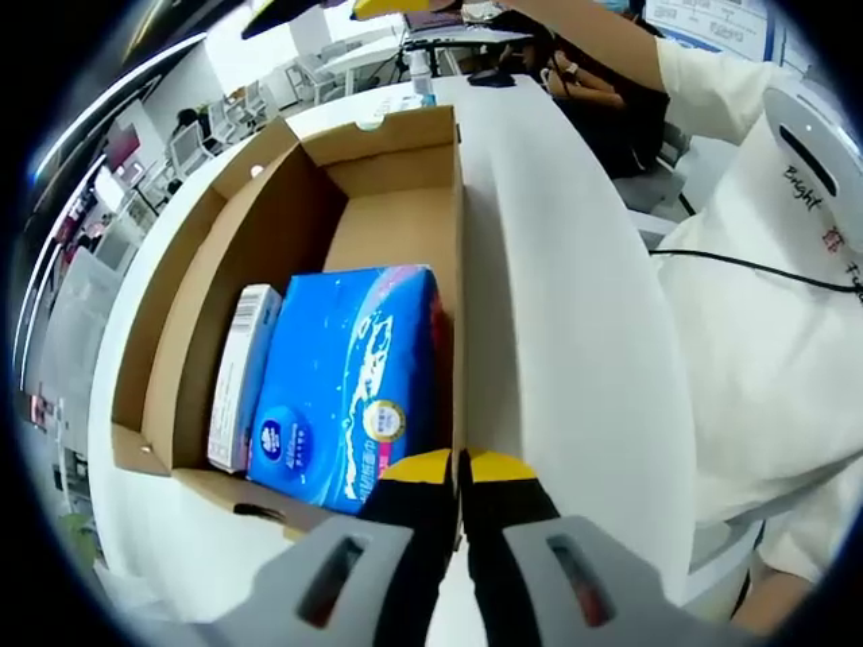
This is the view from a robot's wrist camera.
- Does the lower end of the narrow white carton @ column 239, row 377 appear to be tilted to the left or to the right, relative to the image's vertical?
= To the left.
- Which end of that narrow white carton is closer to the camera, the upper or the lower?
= The lower end.
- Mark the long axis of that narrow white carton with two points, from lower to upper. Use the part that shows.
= column 224, row 472 and column 268, row 284
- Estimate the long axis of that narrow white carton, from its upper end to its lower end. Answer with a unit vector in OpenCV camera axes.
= x=-0.07, y=0.89, z=-0.46
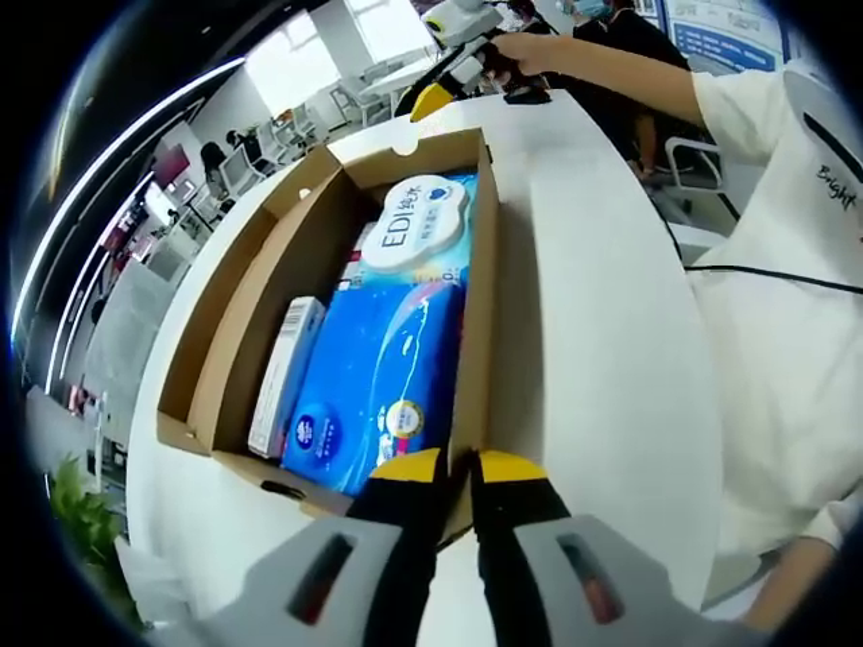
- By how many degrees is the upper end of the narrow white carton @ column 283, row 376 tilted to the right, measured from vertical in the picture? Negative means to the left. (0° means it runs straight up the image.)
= 18
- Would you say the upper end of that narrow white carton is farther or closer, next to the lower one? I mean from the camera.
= Farther.
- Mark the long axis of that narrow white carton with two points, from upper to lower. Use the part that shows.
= column 314, row 297 and column 261, row 456
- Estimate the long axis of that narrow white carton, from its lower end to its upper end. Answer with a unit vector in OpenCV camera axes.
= x=0.17, y=-0.85, z=0.49
